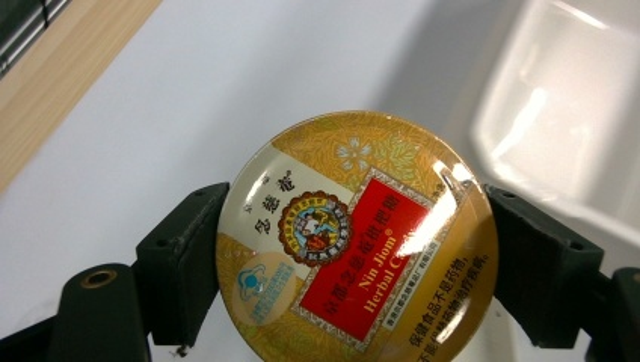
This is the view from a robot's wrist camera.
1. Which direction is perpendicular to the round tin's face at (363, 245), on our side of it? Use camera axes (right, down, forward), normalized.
x=0.00, y=-0.04, z=-1.00
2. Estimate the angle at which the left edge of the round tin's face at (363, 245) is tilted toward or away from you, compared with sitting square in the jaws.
0 degrees.
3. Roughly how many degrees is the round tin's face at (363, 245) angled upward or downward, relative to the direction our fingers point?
20 degrees upward.
